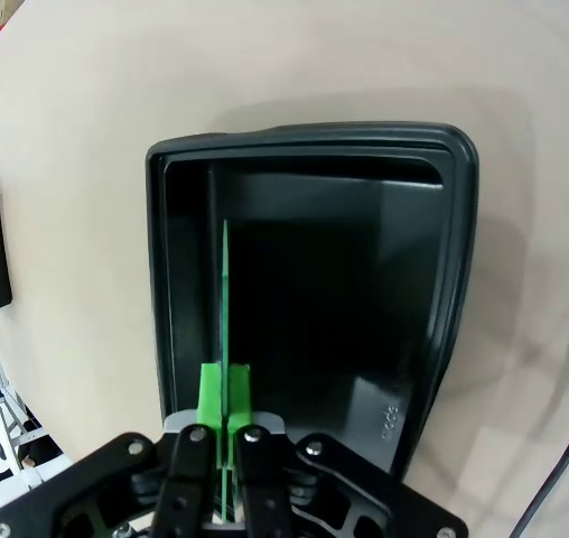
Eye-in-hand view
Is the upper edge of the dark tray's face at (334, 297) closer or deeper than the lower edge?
Closer.
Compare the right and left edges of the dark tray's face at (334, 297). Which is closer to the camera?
The right edge.
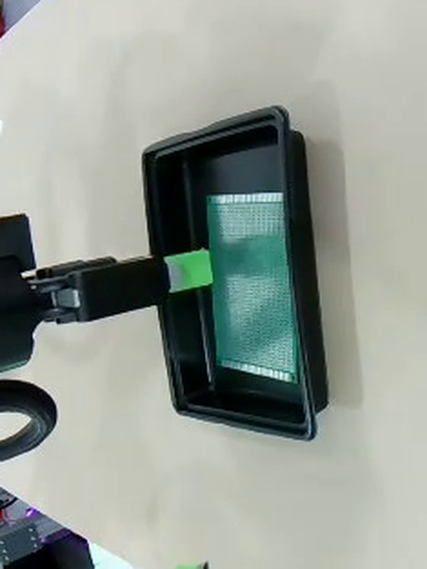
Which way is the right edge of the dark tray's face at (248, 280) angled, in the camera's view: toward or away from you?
Toward me.
